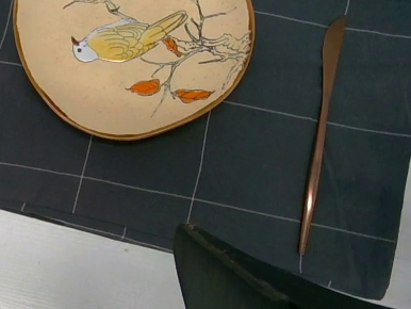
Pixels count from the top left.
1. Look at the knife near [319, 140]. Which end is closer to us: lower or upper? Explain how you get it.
Ends: upper [337, 16]; lower [302, 255]
Axis, lower to upper (right, down, forward): (0.16, -0.96, 0.23)
Result: lower
